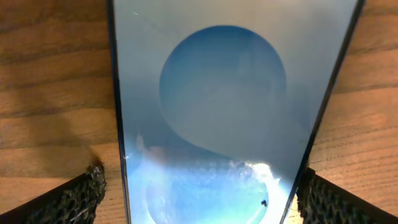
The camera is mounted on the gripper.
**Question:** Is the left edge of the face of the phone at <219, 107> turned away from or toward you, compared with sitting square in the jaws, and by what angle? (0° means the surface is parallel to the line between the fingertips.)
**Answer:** toward me by 1 degree

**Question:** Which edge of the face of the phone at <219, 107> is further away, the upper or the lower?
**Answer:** the lower edge

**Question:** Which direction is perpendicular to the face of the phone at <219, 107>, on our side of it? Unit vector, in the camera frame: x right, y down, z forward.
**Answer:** x=0.02, y=0.38, z=-0.93

